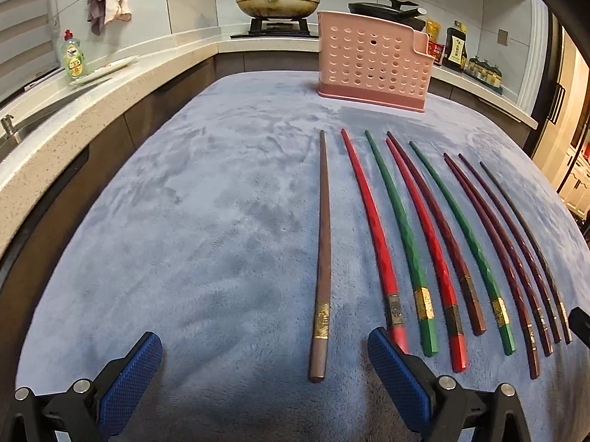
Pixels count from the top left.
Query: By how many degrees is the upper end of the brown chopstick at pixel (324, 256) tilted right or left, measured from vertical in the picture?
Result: right by 1°
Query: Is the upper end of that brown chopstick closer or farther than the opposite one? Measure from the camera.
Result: farther
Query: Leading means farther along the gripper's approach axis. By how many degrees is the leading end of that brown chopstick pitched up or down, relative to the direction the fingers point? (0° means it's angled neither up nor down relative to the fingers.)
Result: up by 38°
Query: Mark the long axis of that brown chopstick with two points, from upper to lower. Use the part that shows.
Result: (321, 130) and (316, 382)
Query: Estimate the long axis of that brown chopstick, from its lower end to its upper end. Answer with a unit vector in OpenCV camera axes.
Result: x=0.08, y=-0.70, z=0.71
